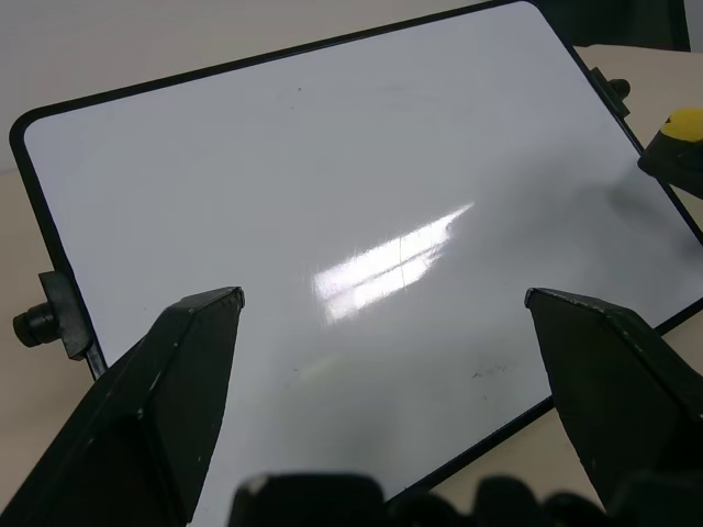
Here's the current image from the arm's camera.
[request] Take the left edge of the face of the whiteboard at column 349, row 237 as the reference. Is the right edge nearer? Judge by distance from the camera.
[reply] No.
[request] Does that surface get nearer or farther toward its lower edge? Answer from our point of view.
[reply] Nearer.
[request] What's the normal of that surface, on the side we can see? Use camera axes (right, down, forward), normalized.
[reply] x=0.21, y=-0.35, z=-0.91
